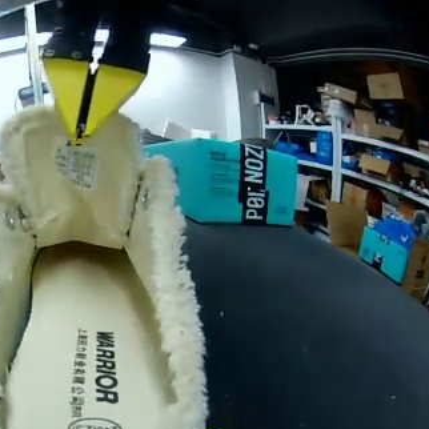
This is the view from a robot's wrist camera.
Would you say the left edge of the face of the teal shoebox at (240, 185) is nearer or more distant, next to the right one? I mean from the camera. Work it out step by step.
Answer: Normal (right, down, forward): x=0.47, y=0.20, z=-0.86
Result: Nearer.
